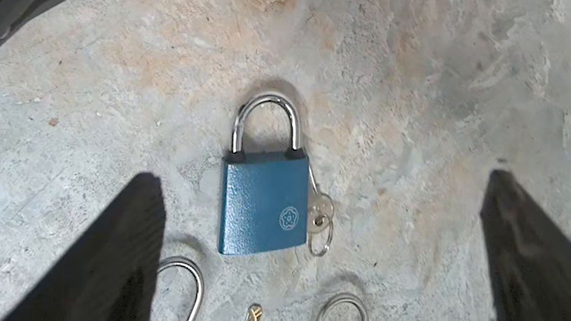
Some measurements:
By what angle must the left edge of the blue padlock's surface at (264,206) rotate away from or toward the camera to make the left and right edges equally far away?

Turn it 16° away from the camera

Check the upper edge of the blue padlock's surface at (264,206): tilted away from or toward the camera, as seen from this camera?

Toward the camera

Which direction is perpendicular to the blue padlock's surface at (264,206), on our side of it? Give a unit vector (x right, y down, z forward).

[0.31, 0.24, -0.92]

